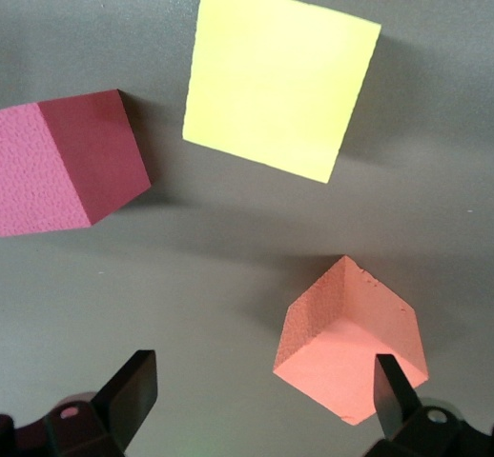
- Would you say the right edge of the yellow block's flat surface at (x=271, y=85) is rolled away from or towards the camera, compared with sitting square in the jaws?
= towards
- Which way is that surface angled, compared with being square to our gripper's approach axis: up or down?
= down
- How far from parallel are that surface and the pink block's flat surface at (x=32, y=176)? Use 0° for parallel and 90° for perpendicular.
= 1 degree
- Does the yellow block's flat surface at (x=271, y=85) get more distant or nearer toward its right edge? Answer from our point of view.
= nearer
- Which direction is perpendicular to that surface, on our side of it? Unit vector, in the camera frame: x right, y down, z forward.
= (-0.25, 0.45, -0.86)
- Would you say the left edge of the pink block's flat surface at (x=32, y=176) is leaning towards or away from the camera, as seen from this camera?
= away
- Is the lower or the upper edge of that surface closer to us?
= the upper edge
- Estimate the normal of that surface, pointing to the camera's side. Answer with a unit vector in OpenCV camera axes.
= (-0.26, 0.43, -0.86)
